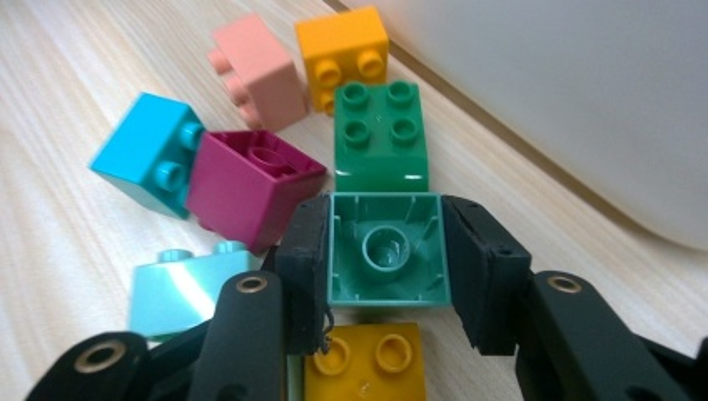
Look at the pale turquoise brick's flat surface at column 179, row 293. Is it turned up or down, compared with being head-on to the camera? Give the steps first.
Normal (right, down, forward): (-0.05, -0.40, -0.92)
Result: Up

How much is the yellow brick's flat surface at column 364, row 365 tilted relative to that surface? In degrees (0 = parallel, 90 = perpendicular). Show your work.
Normal (right, down, forward): (-0.03, -0.41, -0.91)
Other normal: (-0.05, -0.40, -0.92)
Result: 1 degree

